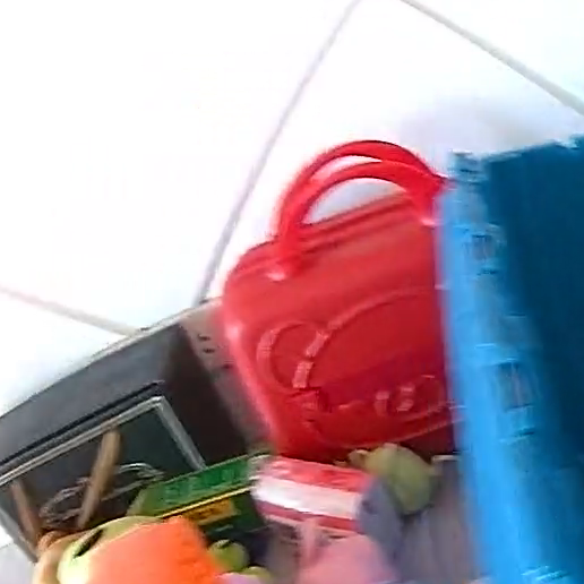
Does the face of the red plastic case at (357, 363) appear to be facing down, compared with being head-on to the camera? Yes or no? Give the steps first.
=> Normal (right, down, forward): x=-0.05, y=0.42, z=-0.91
Result: yes
